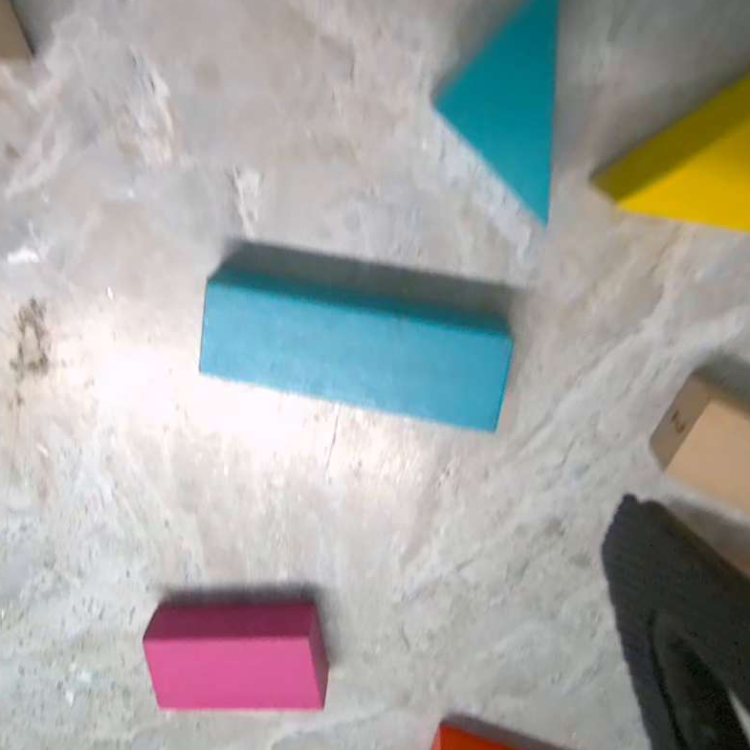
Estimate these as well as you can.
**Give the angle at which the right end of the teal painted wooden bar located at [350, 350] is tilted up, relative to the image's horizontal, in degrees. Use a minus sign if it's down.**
-12

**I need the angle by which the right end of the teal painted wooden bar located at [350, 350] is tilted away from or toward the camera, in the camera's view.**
0 degrees

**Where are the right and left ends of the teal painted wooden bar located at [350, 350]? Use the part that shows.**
[508, 382] and [201, 319]

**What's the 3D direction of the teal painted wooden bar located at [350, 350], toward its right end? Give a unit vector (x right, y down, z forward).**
x=0.98, y=0.18, z=0.04

